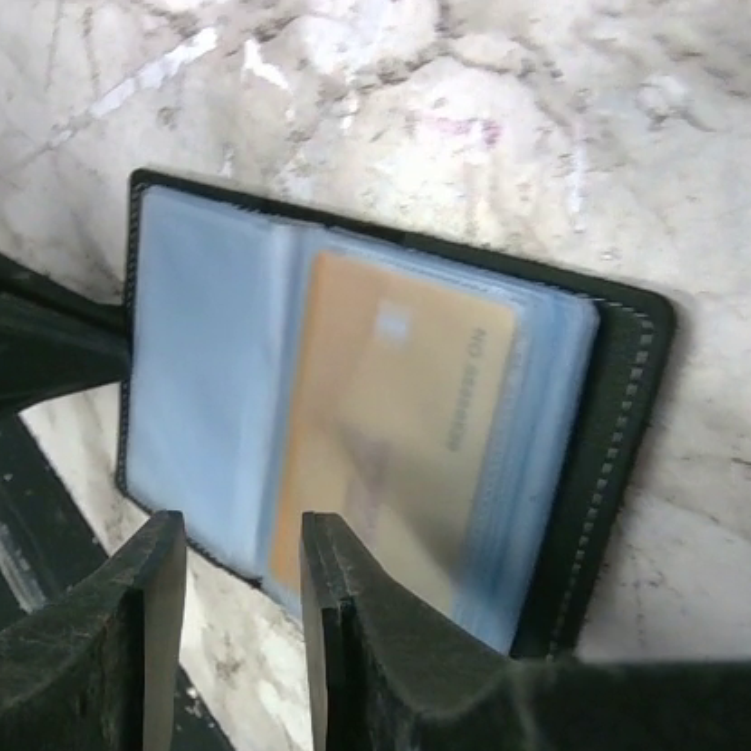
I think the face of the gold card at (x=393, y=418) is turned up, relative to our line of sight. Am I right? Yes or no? no
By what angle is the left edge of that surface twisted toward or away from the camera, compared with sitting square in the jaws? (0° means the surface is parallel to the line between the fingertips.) away by 48 degrees
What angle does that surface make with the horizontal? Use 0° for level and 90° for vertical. 2 degrees
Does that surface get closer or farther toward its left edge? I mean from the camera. farther
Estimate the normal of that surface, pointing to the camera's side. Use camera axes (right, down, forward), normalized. [-0.64, 0.09, -0.76]
